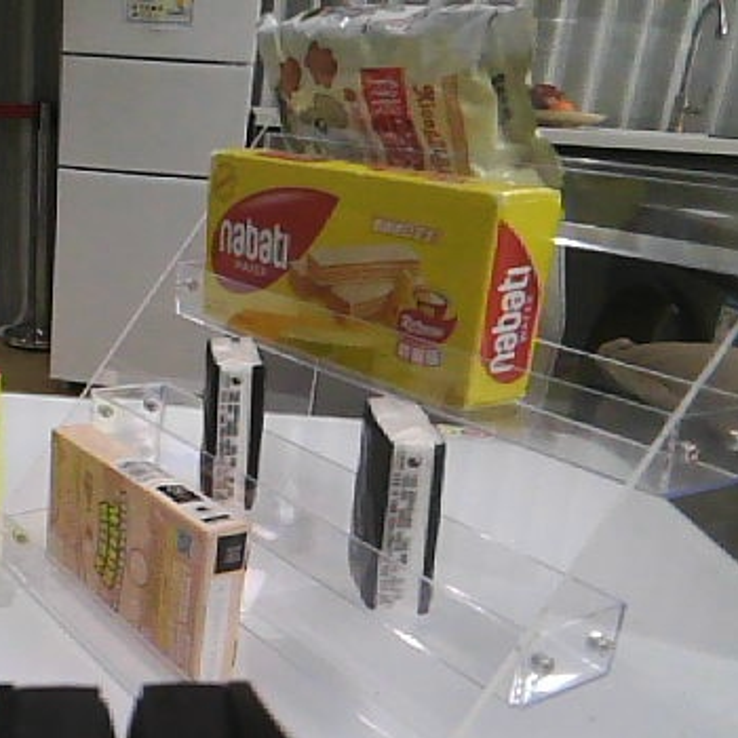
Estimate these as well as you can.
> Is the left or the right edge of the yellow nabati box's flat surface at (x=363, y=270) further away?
left
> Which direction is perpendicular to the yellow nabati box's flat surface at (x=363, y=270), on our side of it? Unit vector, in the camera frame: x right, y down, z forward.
[-0.72, 0.11, -0.69]
